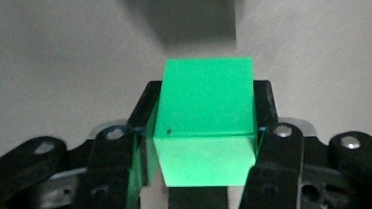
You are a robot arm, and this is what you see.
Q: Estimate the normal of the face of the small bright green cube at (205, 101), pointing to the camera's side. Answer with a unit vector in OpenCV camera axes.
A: x=-0.12, y=-0.63, z=-0.77
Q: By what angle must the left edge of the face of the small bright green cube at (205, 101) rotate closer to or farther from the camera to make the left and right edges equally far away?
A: turn it closer to the camera by 7°
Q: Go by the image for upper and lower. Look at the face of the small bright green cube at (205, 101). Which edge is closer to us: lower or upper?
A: the lower edge
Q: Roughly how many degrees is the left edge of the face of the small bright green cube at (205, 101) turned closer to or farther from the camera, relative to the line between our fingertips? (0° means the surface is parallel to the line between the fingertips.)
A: farther from the camera by 1°
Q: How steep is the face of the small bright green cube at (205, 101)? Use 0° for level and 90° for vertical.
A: 88°
